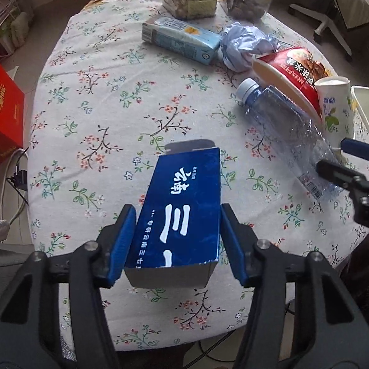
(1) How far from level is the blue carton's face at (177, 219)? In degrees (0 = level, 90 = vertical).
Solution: 39 deg
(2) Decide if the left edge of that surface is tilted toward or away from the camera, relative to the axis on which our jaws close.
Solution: away
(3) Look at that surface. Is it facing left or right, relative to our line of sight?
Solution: left
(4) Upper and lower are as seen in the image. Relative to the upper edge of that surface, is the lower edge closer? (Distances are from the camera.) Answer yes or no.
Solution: yes
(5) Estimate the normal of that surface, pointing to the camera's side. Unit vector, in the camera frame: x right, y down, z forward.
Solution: [-0.16, -0.73, -0.66]
